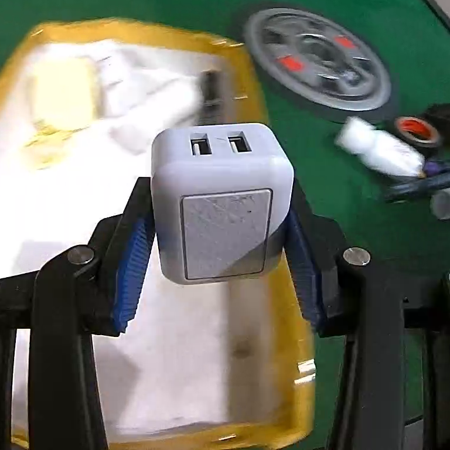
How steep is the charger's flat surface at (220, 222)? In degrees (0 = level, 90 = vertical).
65°

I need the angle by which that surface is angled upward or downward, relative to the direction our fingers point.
down by 3°

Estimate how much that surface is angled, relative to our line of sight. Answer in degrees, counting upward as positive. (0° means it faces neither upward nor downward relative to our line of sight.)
-39

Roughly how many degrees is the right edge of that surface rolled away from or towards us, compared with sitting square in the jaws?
away by 6°

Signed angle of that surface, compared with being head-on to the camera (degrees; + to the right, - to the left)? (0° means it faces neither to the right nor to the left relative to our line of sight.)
9

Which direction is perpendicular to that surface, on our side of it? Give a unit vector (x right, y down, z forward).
x=0.13, y=0.64, z=-0.76

